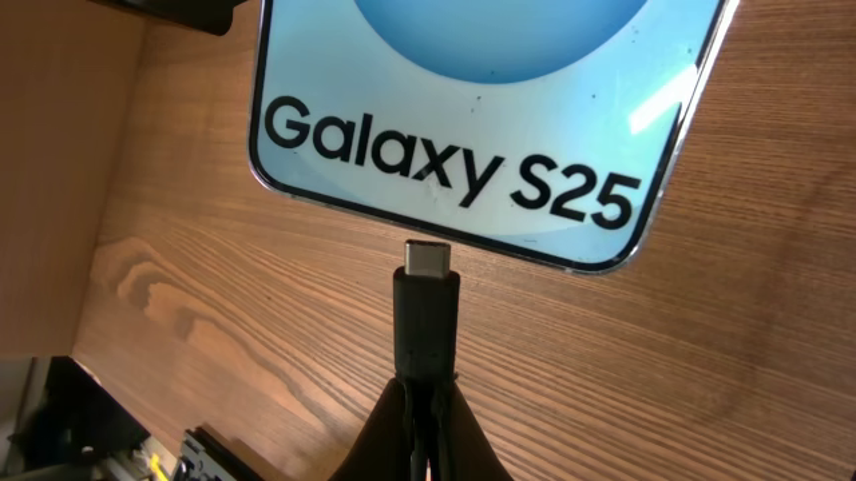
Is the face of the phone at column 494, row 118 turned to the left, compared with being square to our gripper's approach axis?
Yes.

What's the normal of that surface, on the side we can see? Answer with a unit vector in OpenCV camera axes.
[-0.20, 0.18, -0.96]

